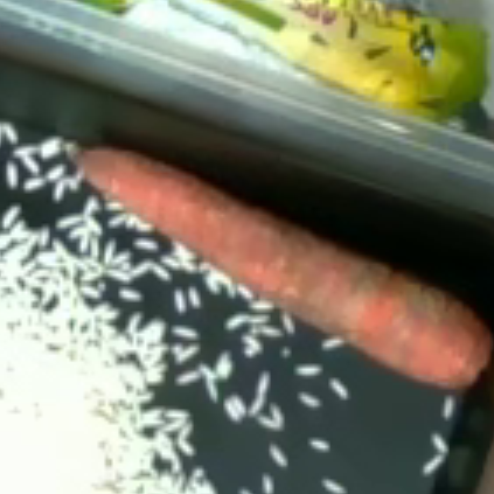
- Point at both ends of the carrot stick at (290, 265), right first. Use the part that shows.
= (483, 369) and (81, 152)
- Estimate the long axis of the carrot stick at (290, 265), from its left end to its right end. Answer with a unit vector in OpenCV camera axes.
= x=0.82, y=0.46, z=-0.34
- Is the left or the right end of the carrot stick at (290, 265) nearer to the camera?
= right
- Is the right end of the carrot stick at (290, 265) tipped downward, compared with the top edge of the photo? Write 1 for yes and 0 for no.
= 1
